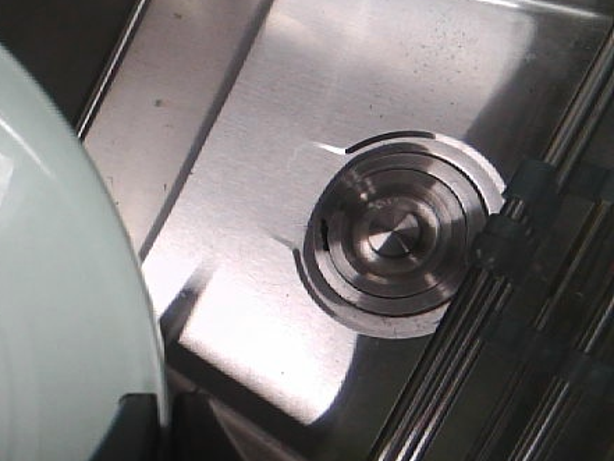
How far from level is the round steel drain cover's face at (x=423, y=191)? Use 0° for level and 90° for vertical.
1 degree

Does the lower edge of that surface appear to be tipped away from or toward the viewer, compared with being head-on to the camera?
toward

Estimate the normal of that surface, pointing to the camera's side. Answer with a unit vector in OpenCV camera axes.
(-0.28, -0.20, -0.94)

